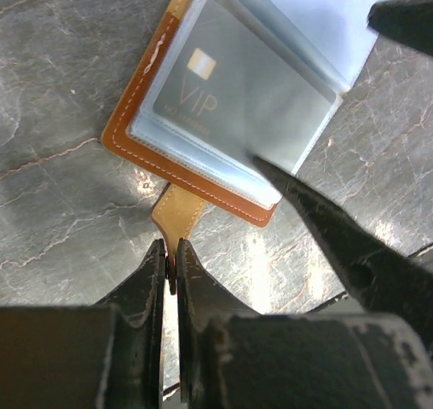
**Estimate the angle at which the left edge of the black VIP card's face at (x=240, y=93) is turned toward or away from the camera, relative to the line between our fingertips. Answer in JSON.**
{"direction": "toward", "degrees": 22}

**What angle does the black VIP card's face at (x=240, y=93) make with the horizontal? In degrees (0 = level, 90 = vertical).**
3°

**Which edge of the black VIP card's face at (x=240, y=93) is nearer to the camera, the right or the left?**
the left edge

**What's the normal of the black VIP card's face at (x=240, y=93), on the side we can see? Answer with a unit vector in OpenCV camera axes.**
(0.48, 0.34, -0.81)

